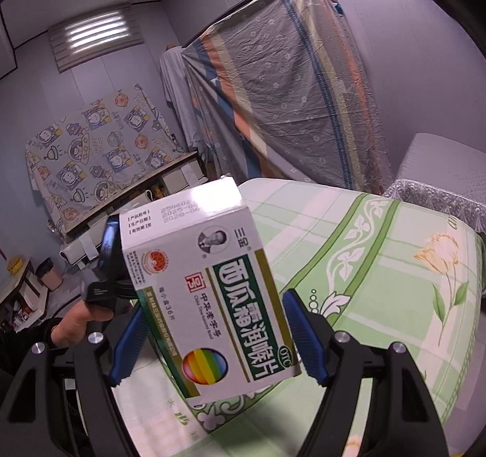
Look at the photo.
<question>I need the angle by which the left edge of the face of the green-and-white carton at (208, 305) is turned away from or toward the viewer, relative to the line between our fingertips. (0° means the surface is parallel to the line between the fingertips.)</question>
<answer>2° toward</answer>
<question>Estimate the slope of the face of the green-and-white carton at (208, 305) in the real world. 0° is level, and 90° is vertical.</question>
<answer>57°</answer>
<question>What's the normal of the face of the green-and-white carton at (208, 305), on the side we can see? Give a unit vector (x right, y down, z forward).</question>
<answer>(0.15, -0.13, -0.98)</answer>
